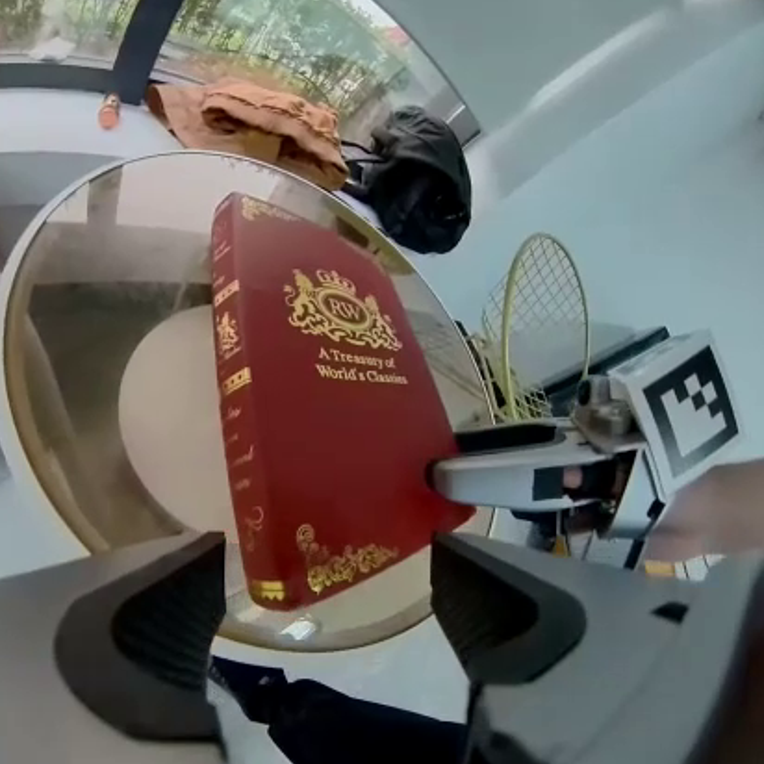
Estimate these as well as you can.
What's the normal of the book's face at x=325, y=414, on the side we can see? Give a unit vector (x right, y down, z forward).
(0.67, -0.45, -0.59)
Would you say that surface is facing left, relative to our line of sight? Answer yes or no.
No.
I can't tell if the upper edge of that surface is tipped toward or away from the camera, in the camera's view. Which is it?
Away.
